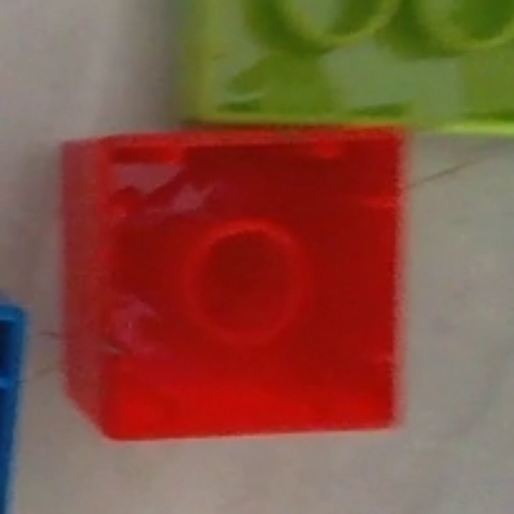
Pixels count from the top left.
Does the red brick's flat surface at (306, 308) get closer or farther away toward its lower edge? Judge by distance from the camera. Farther away
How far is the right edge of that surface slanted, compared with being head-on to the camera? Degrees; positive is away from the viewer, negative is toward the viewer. 25
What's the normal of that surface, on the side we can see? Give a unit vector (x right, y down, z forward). x=0.38, y=0.09, z=-0.92
